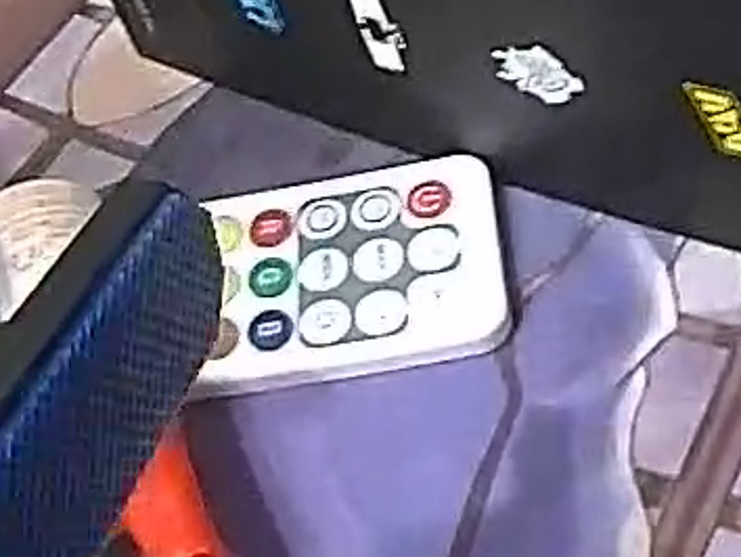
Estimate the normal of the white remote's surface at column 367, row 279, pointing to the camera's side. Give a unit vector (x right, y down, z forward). (-0.28, -0.54, -0.79)
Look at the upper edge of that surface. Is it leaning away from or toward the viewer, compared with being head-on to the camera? away
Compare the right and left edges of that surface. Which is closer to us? right
